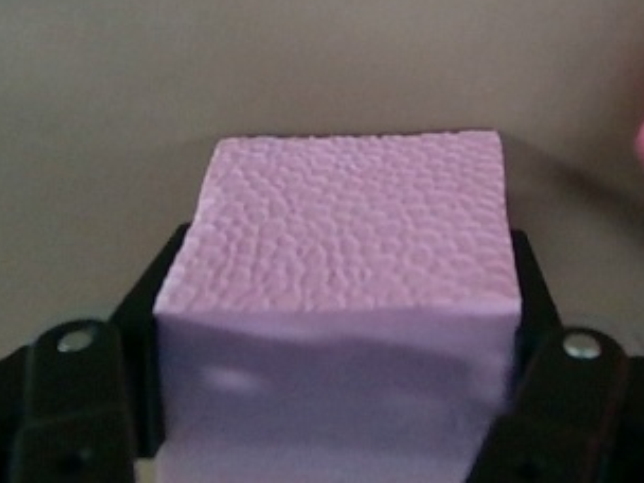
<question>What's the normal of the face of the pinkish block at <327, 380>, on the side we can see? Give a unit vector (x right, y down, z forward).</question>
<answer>x=-0.07, y=0.55, z=-0.83</answer>
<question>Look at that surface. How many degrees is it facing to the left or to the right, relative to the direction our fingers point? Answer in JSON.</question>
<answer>{"direction": "right", "degrees": 1}</answer>
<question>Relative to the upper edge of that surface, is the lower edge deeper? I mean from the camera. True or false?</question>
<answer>True.</answer>
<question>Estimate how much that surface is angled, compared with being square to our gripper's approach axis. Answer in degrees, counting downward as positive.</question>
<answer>11</answer>
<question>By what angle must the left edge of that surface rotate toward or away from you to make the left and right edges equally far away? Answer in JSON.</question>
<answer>{"turn": "toward", "degrees": 5}</answer>
